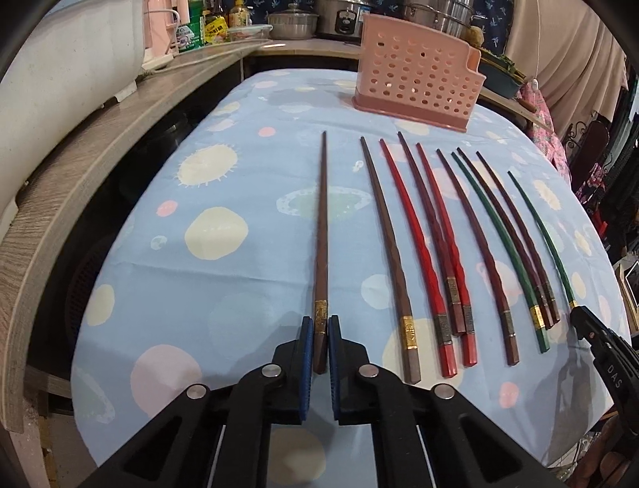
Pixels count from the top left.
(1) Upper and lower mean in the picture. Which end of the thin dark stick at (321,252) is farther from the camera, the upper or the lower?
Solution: Upper.
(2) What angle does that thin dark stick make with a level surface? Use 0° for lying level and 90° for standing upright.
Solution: 1 degree.
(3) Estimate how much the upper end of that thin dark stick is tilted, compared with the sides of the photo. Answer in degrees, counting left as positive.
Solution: -1
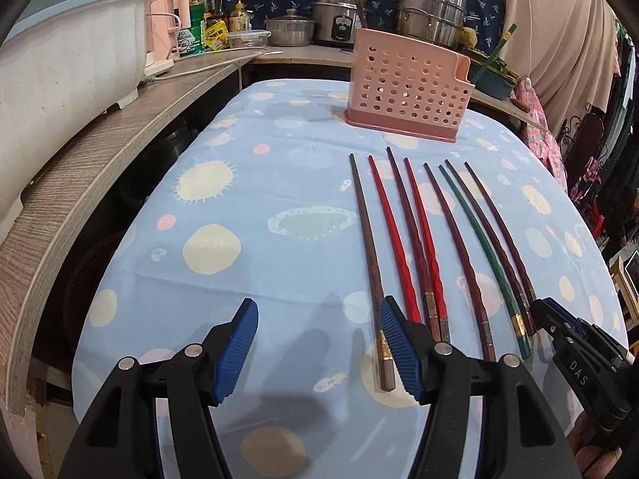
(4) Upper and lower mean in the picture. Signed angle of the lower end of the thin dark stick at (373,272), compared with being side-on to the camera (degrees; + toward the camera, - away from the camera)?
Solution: 39
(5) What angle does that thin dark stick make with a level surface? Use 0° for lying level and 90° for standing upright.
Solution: 0 degrees.
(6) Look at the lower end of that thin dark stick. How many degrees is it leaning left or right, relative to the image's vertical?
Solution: 8 degrees right.
